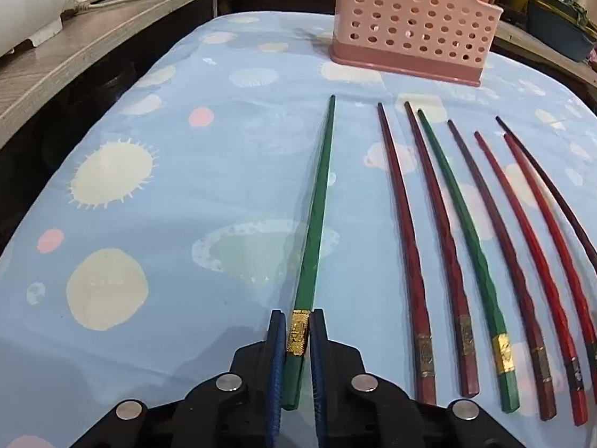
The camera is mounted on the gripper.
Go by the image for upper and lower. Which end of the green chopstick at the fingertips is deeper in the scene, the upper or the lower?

upper

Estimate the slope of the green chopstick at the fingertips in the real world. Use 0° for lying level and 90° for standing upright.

4 deg

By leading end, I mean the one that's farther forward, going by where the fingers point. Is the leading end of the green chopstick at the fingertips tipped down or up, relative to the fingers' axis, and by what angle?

up by 34 deg

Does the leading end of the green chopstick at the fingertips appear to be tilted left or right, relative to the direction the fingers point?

right

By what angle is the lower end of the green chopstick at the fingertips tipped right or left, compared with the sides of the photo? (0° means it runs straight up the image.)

left by 9 deg

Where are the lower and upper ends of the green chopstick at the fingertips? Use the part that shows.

column 286, row 410 and column 333, row 95

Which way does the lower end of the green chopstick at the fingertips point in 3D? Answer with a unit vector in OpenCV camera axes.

[-0.14, 0.72, -0.67]

